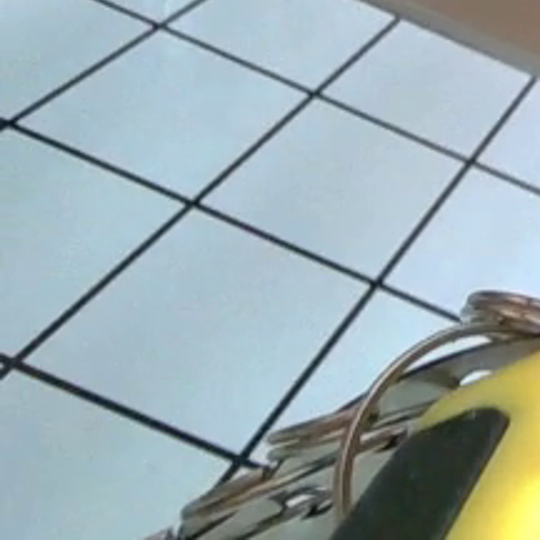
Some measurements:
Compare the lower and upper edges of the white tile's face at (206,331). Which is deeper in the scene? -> Upper.
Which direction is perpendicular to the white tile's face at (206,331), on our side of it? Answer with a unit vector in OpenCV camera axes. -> (0.06, -0.64, -0.77)
